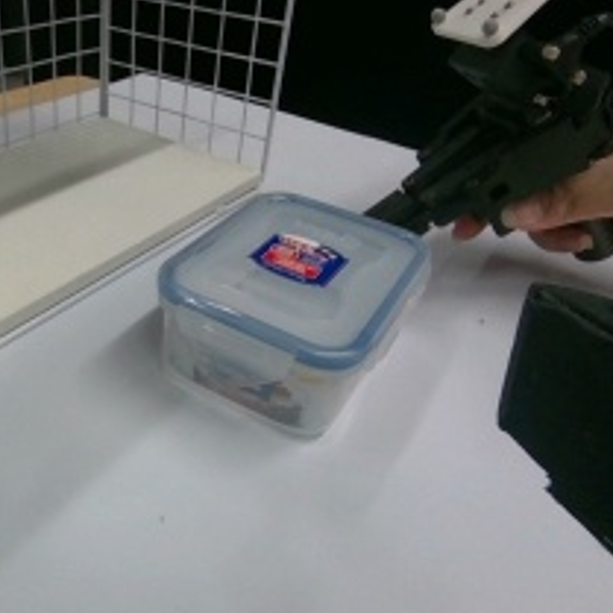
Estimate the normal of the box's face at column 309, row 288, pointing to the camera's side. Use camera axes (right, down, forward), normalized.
x=0.20, y=-0.80, z=-0.56
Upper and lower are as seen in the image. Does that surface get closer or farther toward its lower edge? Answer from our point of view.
closer
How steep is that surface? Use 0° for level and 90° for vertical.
3°
